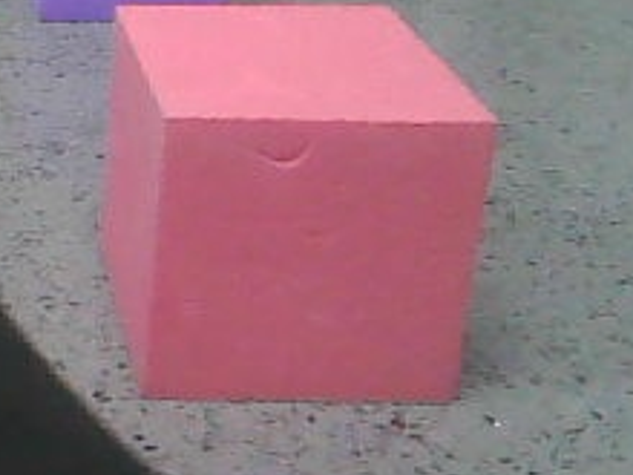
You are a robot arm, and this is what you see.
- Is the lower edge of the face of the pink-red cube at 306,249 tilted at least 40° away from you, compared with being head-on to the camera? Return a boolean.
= false
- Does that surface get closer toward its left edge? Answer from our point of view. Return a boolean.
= true
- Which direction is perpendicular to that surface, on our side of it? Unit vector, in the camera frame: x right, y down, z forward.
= (0.23, 0.50, -0.84)
